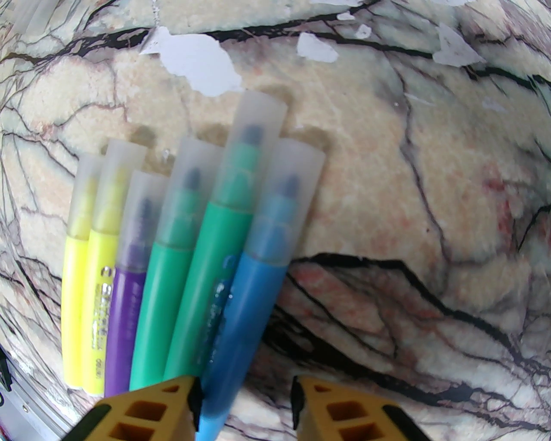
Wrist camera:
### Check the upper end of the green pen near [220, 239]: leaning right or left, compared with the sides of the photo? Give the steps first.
Ends: upper [264, 94]; lower [181, 384]
Result: right

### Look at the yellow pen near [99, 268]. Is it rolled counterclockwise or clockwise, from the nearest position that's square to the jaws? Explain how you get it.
Ends: upper [125, 141]; lower [93, 395]
Axis, lower to upper (right, down, forward): (0.30, -0.95, -0.10)
Fingers: (-0.08, -0.45, 0.89)
Result: clockwise

